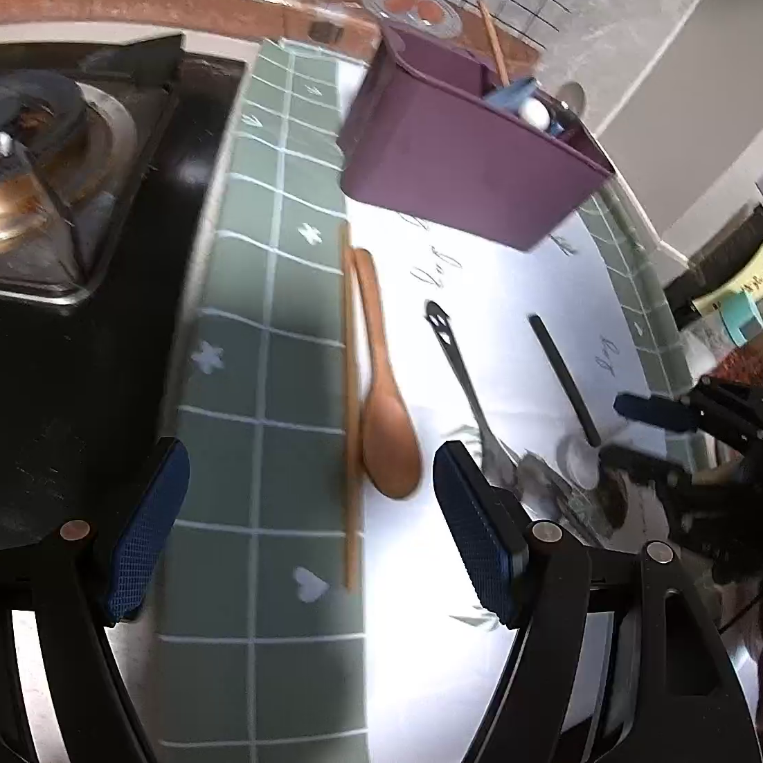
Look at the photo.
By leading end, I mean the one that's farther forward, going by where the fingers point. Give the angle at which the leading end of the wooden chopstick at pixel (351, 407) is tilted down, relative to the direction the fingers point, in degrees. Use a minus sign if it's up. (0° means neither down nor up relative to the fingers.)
-44
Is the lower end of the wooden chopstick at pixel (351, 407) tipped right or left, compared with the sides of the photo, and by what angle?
right by 1°
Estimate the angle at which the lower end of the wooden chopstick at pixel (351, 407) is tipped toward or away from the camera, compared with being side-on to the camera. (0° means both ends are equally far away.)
toward the camera by 25°
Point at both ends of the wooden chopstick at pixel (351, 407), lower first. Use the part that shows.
(352, 590) and (345, 222)
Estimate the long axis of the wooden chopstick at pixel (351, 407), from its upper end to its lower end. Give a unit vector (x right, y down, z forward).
x=0.05, y=0.91, z=-0.40
